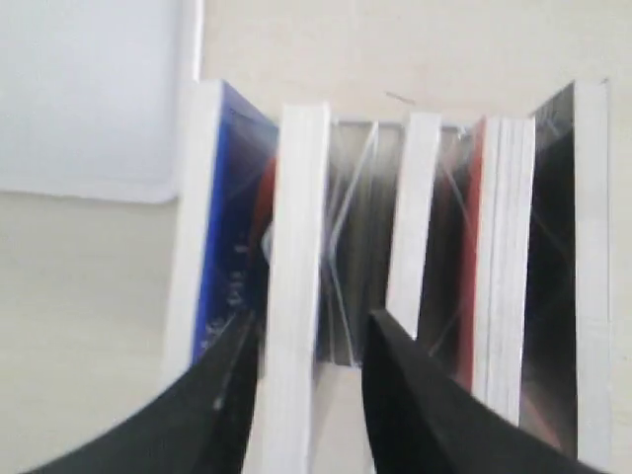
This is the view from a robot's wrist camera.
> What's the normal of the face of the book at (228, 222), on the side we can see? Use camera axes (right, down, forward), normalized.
(0.96, 0.13, -0.23)
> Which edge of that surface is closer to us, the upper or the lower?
Upper
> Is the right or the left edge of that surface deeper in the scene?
Right
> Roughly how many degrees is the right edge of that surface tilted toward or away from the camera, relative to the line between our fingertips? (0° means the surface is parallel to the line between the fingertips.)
74 degrees away
